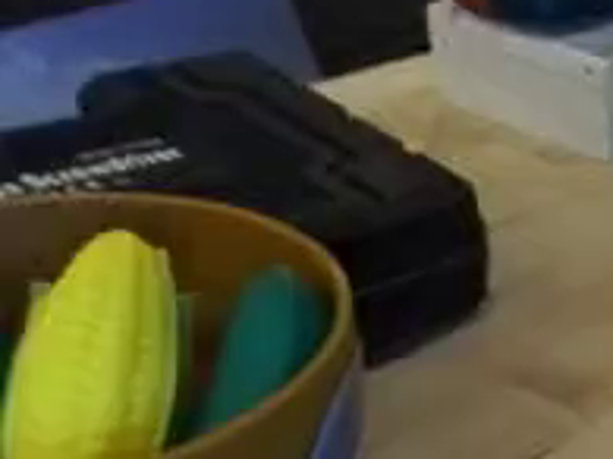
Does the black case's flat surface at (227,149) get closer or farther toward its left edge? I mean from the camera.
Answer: farther
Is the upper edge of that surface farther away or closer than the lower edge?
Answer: farther away
